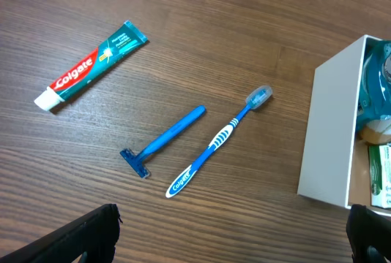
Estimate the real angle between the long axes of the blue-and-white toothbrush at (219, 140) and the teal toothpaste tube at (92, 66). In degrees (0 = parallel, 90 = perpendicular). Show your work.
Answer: Ends: lower (167, 197); upper (268, 85)
Axis, upper to lower (right, down, forward): (-0.67, 0.73, -0.12)
Other ends: right (139, 28); left (40, 107)
Other axis, left to right: (0.66, -0.72, 0.20)
Result: 4 deg.
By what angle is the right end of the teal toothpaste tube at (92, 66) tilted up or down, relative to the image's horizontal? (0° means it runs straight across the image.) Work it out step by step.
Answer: Ends: right (139, 28); left (40, 107)
Result: Up by 39 deg.
